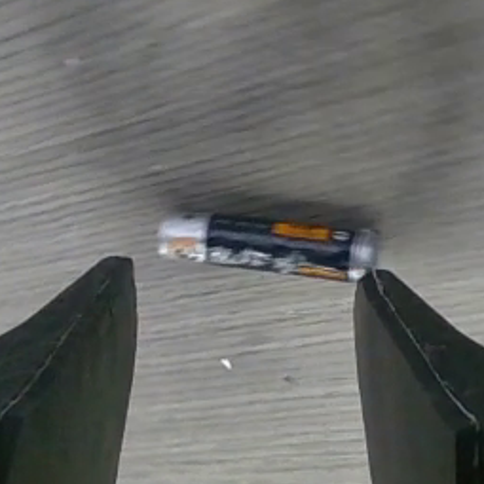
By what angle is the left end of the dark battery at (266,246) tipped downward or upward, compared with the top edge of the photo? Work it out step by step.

Ends: left (157,233); right (376,258)
Result: 7 degrees up

